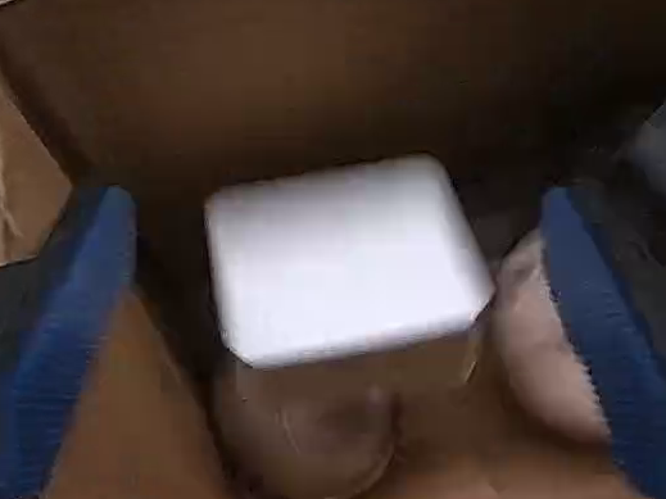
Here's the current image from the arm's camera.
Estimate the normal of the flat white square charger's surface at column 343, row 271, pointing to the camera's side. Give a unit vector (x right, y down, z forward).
x=-0.04, y=-0.52, z=-0.85
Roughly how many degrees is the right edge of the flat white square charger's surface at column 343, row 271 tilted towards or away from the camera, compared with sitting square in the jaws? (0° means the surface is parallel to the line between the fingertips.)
3° towards the camera.
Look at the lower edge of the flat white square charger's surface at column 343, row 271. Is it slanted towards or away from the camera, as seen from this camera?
Towards the camera.
